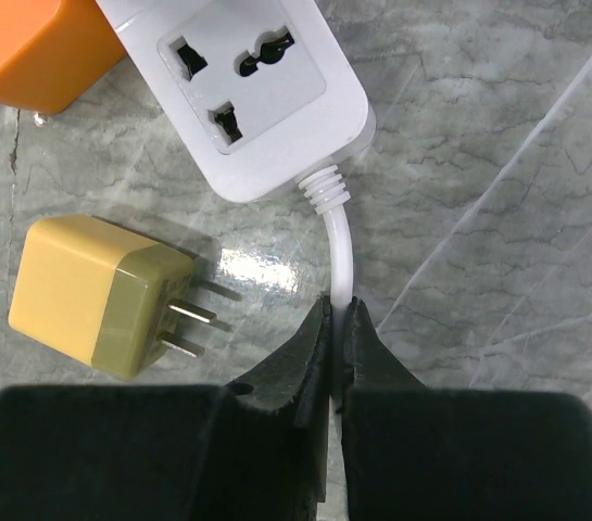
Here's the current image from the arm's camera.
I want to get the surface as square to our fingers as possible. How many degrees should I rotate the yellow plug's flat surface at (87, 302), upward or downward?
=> turn it 40° downward
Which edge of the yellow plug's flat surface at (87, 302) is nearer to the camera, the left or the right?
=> the right edge
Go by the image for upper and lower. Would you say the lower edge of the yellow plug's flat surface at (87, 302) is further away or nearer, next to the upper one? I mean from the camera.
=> further away
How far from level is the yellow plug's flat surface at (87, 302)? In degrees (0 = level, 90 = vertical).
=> 2°
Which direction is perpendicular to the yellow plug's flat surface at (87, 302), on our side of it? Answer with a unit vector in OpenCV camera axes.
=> x=-0.25, y=0.18, z=-0.95
